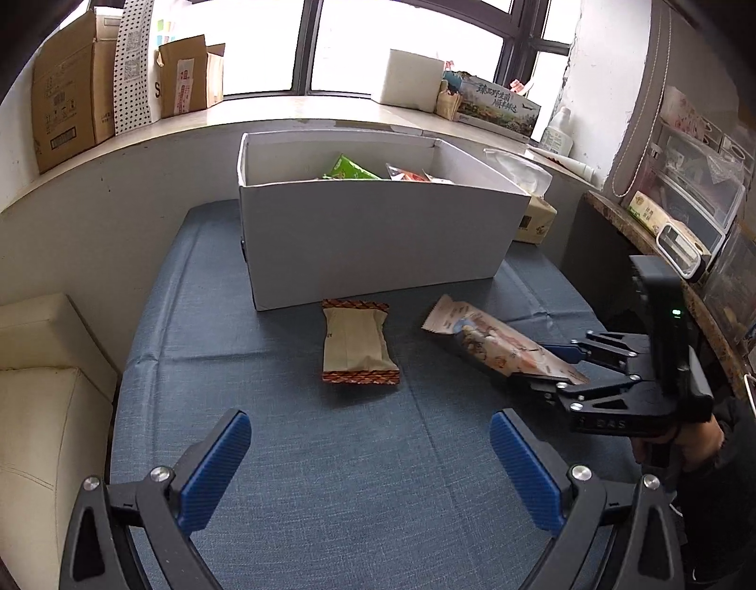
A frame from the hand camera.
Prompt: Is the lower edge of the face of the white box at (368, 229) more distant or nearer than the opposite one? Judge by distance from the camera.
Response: More distant.

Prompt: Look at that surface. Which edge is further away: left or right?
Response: Right.

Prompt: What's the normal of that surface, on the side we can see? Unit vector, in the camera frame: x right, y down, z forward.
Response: (0.37, 0.66, -0.65)

